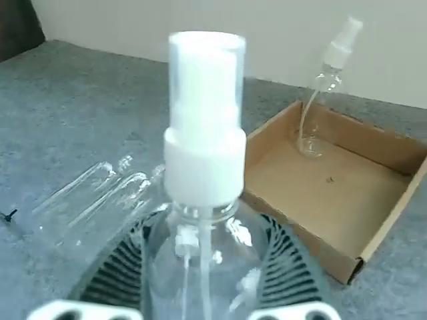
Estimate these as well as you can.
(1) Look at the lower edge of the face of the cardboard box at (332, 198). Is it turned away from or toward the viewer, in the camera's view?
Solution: toward
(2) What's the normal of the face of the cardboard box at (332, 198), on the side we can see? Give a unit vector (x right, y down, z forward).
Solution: x=-0.08, y=-0.73, z=-0.68
